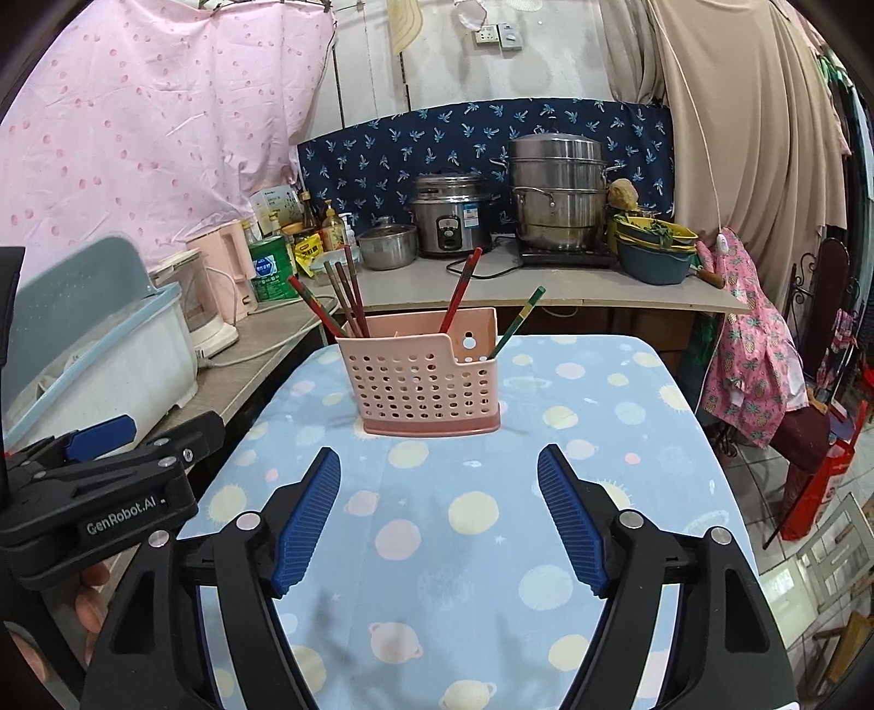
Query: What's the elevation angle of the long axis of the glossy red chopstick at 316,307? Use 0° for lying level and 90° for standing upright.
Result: 68°
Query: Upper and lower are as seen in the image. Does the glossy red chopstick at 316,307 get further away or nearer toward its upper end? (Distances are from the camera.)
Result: nearer
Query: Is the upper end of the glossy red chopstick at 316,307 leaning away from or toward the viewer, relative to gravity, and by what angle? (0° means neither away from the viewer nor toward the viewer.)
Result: toward the viewer by 8°
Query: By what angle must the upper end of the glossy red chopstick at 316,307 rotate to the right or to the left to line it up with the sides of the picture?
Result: turn it to the right by 40°
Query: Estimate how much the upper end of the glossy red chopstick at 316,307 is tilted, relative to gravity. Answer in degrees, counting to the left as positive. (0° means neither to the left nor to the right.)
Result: 21
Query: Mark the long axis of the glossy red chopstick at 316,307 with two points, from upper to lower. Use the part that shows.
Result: 290,275 and 343,339
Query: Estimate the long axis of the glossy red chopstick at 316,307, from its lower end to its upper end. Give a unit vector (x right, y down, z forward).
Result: (-0.39, -0.62, -0.68)
